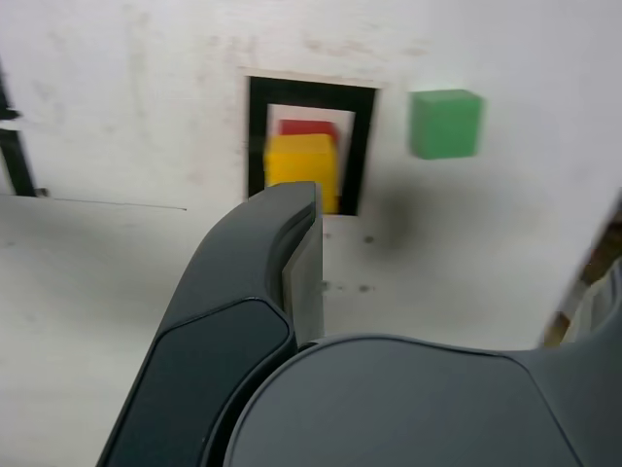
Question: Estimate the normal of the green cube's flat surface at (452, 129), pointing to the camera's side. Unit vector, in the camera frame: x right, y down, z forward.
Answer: x=-0.05, y=0.46, z=-0.89

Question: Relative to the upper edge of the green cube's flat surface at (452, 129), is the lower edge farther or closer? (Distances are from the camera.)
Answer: farther

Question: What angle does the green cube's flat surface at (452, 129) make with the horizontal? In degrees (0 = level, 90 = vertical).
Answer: 4°

